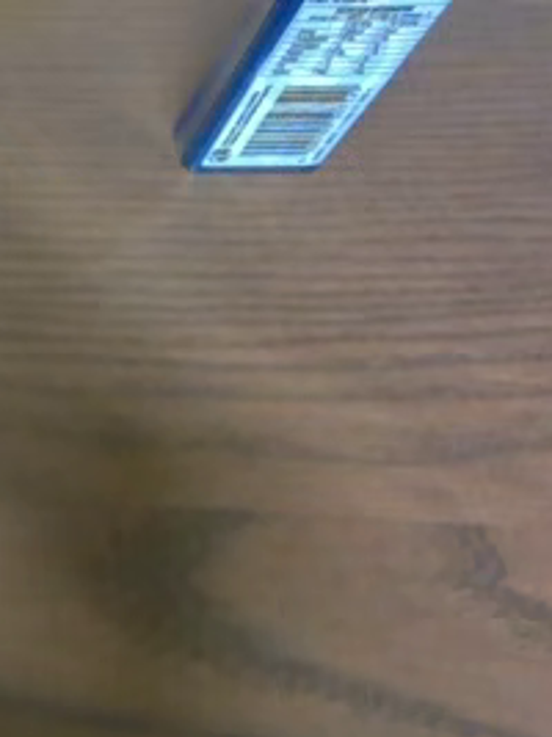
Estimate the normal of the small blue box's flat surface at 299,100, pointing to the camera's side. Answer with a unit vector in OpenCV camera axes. x=0.20, y=0.89, z=-0.42
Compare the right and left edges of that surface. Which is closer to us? the left edge
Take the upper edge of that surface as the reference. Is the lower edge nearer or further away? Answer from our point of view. further away
